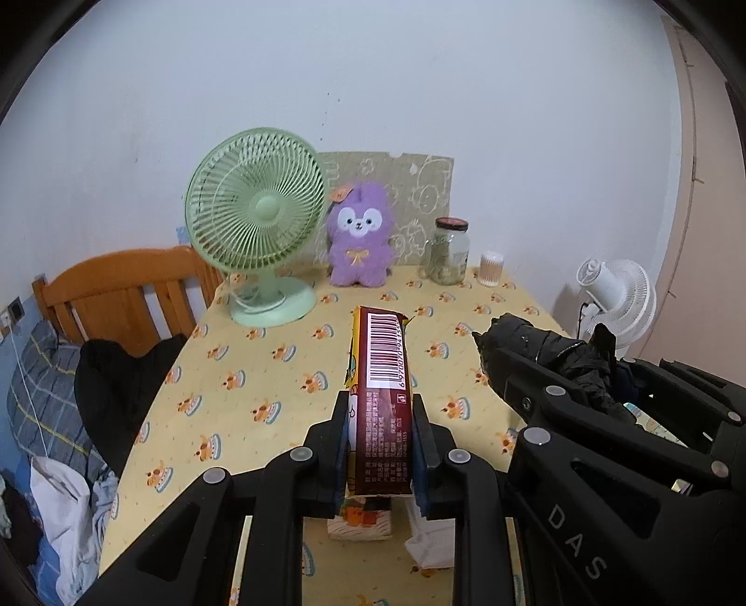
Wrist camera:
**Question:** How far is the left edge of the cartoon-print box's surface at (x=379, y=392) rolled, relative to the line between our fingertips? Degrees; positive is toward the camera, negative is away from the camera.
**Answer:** 7

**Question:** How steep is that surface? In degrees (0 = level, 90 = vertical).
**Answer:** 29 deg

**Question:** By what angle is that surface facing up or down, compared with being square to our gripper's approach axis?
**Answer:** 43 deg up

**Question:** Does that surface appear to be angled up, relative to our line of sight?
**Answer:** yep

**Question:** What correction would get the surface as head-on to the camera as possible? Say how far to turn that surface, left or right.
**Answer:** turn it 9 deg left

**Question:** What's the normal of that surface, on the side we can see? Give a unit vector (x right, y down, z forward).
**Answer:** [0.12, -0.52, -0.84]

